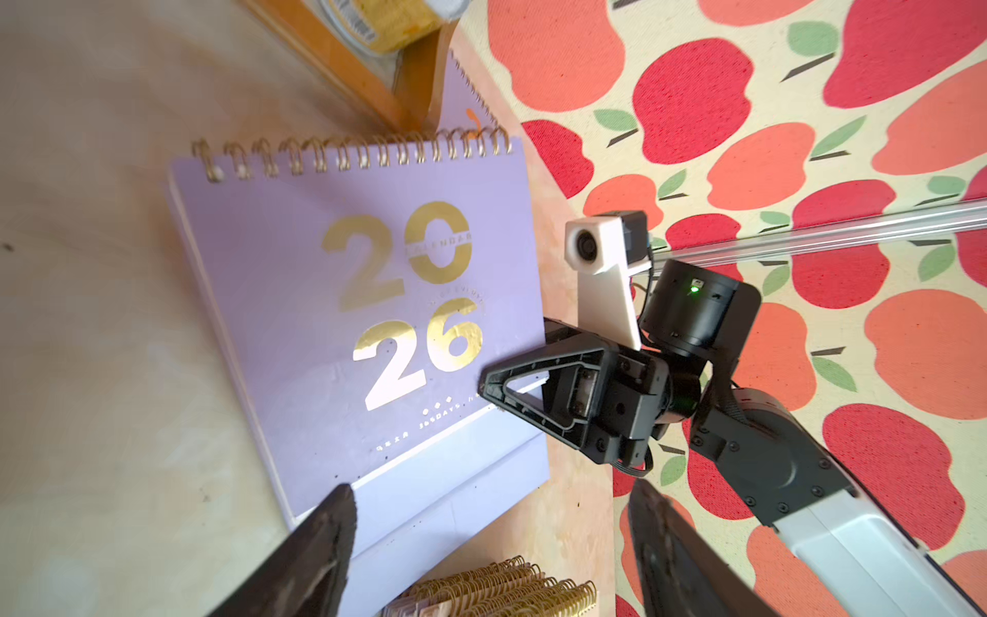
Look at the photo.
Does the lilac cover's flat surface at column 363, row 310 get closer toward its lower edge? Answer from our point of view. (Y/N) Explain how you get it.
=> Normal (right, down, forward): x=0.57, y=0.19, z=-0.80
Result: N
